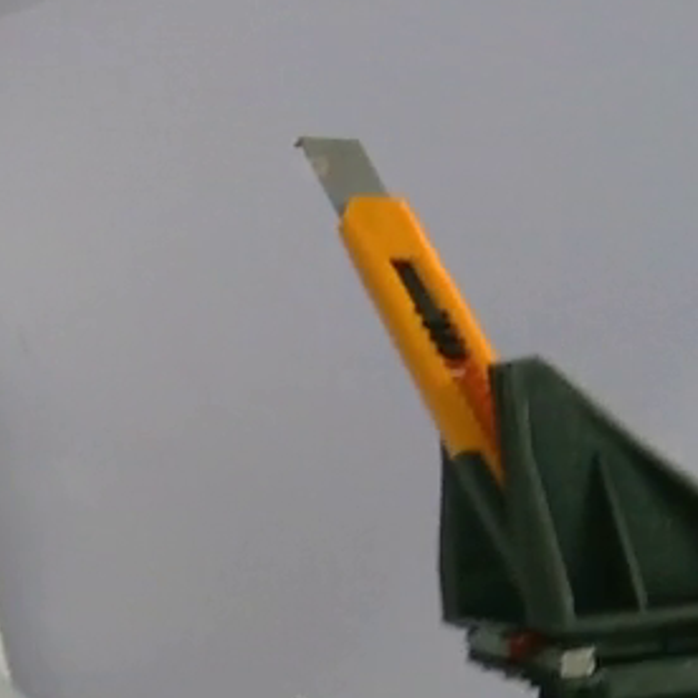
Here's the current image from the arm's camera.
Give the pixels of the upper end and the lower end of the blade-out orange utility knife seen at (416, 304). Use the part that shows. (326, 123) and (502, 480)
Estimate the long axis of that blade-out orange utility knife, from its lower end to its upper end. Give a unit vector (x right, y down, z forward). (-0.40, -0.83, 0.38)
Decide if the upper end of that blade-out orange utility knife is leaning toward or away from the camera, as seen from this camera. away from the camera
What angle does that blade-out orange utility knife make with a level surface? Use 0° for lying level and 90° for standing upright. 14°
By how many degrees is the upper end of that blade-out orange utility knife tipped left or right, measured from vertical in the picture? 26° left
